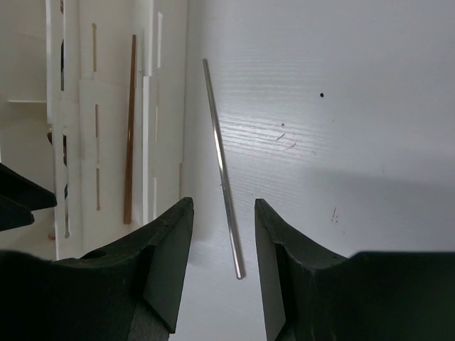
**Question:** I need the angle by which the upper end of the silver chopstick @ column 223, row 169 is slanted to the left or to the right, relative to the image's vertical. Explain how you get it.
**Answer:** Ends: upper column 205, row 59; lower column 241, row 279
Result: 9 degrees left.

